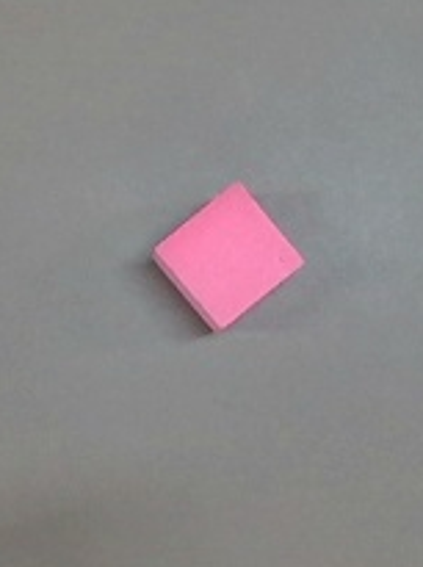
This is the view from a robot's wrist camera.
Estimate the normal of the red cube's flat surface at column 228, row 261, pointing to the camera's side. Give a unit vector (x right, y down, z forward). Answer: x=0.07, y=-0.08, z=-0.99
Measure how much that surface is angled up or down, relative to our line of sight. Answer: Up by 6°
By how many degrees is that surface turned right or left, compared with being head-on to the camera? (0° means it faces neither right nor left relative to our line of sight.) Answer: Right by 5°
